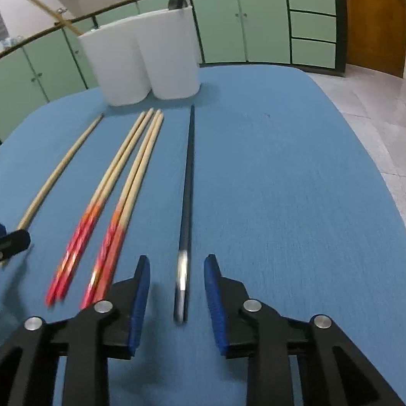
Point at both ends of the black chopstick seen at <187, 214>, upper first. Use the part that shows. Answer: <193, 104> and <179, 323>
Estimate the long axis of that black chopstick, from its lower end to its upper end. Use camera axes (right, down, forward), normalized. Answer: x=0.00, y=-0.76, z=0.65
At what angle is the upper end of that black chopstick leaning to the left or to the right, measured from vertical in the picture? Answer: 4° right
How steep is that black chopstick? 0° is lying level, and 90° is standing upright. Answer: 0°
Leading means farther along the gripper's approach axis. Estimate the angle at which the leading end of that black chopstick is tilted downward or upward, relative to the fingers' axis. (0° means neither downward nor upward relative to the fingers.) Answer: 34° up
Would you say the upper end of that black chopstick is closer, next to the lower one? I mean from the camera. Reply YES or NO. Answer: NO
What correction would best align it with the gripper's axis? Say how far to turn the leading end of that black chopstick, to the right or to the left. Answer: turn it 5° left
